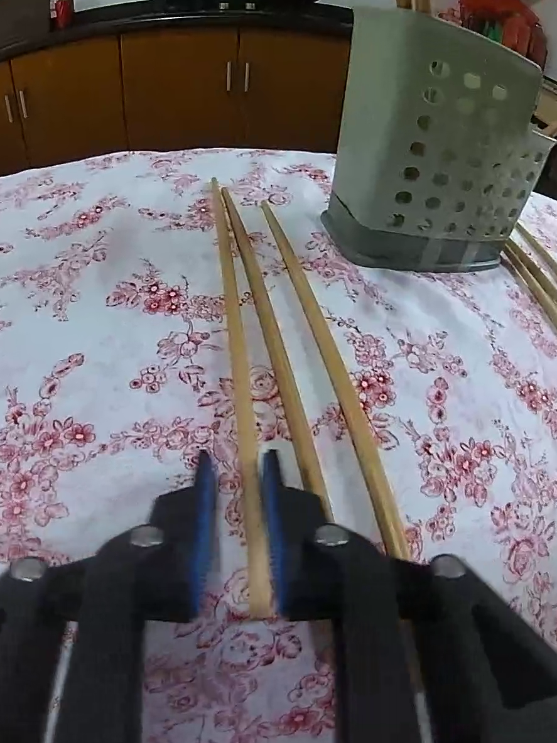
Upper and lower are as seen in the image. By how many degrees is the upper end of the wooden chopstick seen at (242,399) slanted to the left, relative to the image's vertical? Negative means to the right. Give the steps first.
Ends: upper (217,178); lower (266,618)
Result: 6

